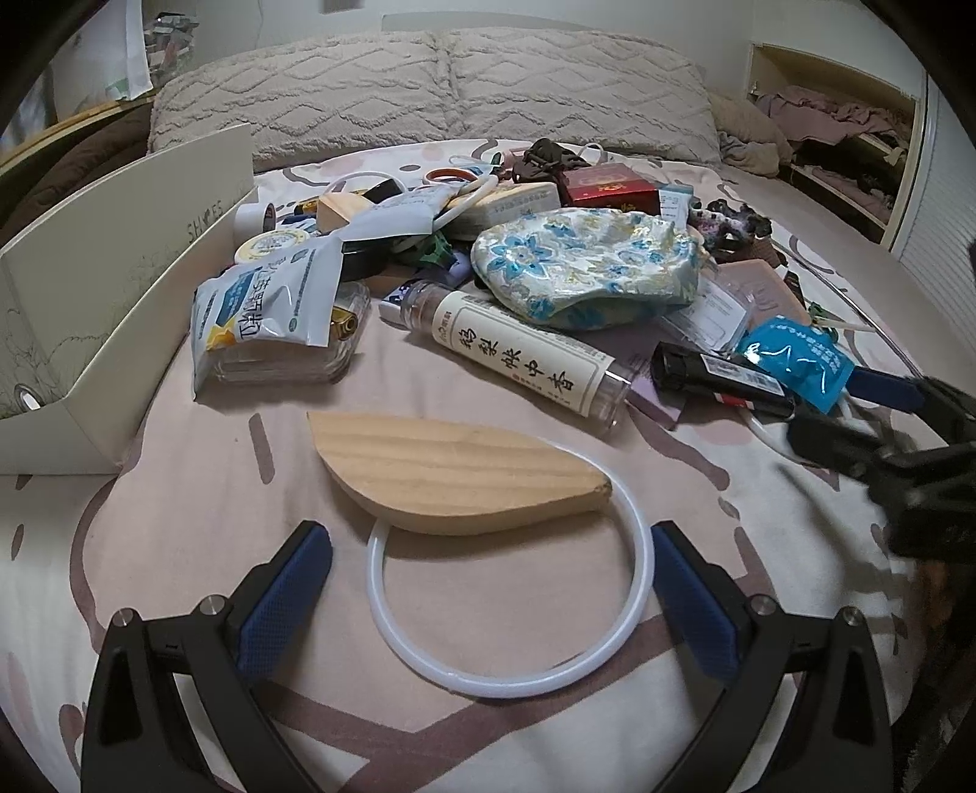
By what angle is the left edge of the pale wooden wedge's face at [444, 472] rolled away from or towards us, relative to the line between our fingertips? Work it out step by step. Normal (right, down, forward): x=0.04, y=-0.63, z=-0.77
Line between the fingertips: x=1.00, y=0.01, z=0.02
Result: 1° towards us.
